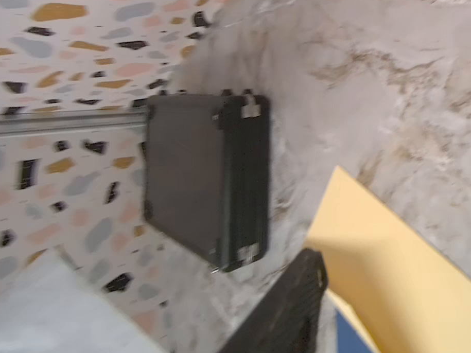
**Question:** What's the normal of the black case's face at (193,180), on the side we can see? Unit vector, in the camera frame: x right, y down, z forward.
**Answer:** [-0.89, 0.13, -0.44]

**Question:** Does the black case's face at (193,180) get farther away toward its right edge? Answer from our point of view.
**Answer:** No

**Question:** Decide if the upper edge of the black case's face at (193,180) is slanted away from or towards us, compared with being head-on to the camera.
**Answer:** Towards

